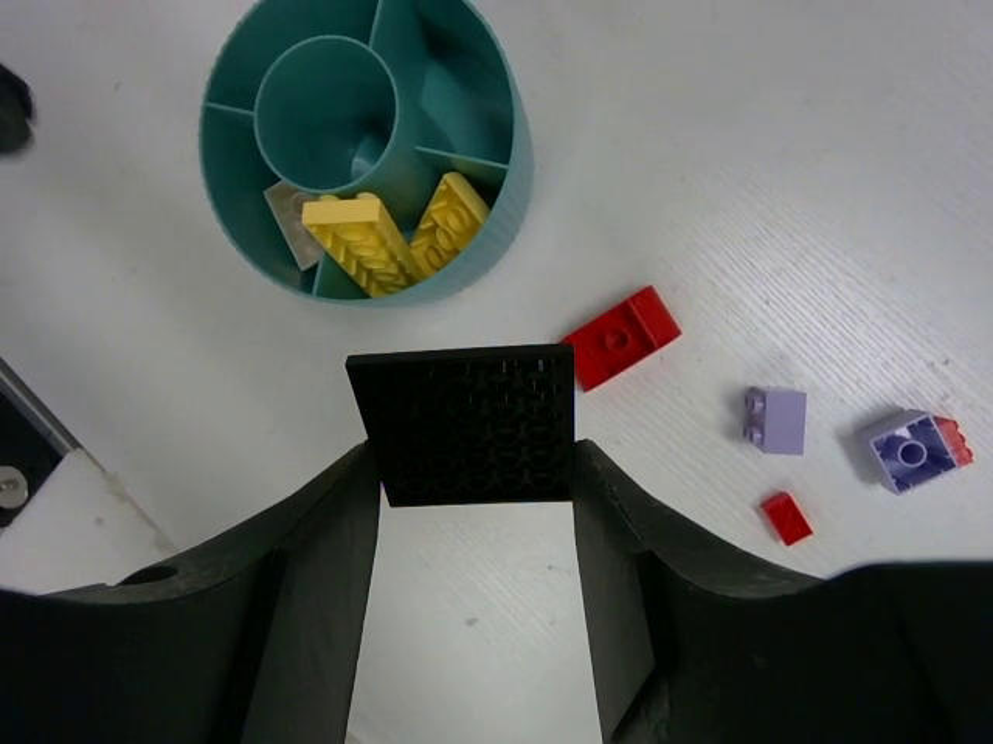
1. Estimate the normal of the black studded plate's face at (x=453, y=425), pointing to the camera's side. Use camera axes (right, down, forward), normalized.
(0.01, 0.59, -0.81)
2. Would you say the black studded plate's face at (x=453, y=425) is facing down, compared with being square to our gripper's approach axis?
No
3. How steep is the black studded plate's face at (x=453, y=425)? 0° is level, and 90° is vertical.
35 degrees
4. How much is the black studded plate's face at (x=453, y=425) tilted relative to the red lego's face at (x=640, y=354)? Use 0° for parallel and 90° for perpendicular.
33 degrees
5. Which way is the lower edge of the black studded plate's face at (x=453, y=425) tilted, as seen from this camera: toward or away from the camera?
Away from the camera
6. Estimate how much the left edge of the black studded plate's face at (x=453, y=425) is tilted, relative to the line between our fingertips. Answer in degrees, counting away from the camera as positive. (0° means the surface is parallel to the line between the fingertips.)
-1
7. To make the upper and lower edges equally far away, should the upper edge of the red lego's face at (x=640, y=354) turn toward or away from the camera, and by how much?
Turn it away from the camera by 3 degrees
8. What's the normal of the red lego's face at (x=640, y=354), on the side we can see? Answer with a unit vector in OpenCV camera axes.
(-0.17, 0.08, -0.98)
